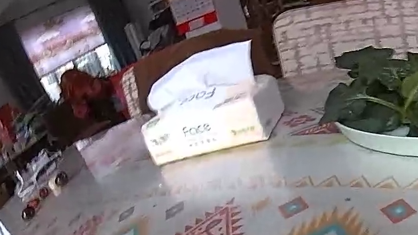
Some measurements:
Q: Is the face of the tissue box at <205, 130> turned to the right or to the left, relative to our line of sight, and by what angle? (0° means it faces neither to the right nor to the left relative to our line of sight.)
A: 25 degrees left
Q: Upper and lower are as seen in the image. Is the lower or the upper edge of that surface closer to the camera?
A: upper
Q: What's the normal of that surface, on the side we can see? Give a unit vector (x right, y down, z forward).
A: [-0.39, 0.33, -0.86]
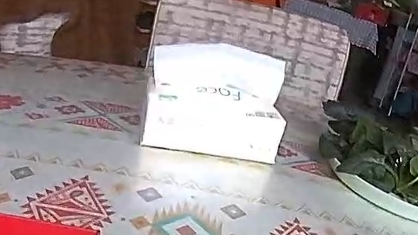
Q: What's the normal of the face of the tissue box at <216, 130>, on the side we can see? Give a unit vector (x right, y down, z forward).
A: [0.14, 0.32, -0.94]
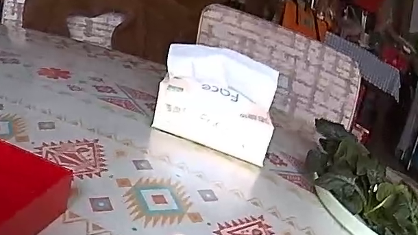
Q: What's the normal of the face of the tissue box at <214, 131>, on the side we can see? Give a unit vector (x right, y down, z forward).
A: [-0.04, 0.29, -0.96]
